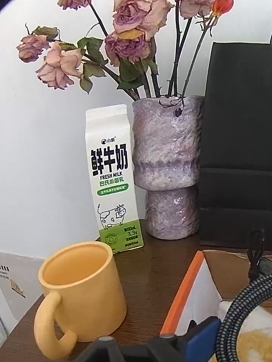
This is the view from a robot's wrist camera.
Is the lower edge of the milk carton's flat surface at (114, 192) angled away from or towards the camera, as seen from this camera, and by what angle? Away by 13 degrees.
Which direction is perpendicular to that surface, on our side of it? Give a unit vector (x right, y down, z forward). x=0.14, y=0.19, z=-0.97
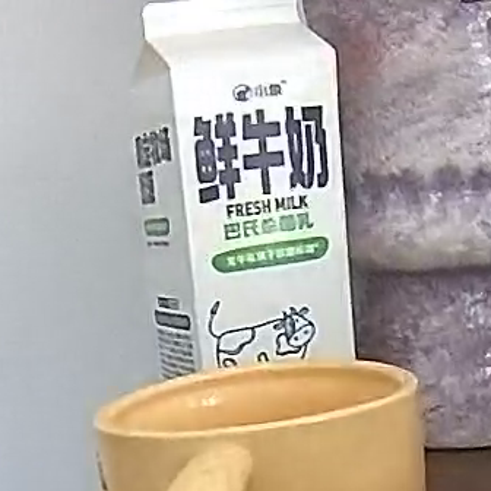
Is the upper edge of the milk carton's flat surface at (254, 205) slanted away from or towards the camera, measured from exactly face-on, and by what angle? Away by 2 degrees.
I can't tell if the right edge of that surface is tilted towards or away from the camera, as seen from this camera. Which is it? Away.
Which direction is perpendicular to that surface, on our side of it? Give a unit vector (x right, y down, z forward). x=0.33, y=0.00, z=-0.94
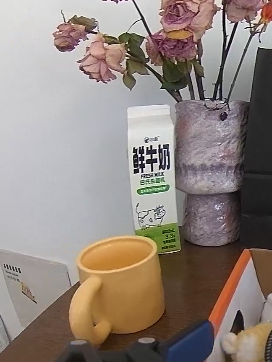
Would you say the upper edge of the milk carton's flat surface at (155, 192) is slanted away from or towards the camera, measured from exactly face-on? Towards.
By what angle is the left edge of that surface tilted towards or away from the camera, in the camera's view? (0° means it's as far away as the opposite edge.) Towards by 7 degrees.
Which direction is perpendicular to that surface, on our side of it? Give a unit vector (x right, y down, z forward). x=0.06, y=0.15, z=-0.99
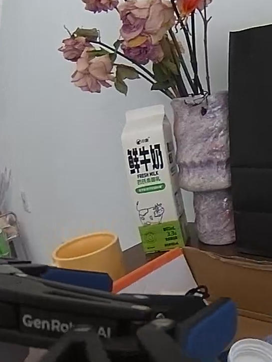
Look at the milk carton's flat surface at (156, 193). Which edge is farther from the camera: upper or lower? Lower.
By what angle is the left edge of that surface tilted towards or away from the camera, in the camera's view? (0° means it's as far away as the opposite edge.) Away by 13 degrees.
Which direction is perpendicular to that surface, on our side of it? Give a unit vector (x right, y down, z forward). x=-0.28, y=0.18, z=-0.94
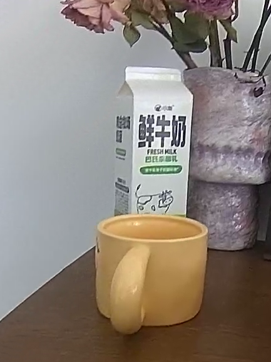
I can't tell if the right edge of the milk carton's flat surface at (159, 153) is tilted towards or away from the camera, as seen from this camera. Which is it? Away.
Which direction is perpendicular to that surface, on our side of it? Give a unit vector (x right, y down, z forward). x=0.32, y=0.13, z=-0.94
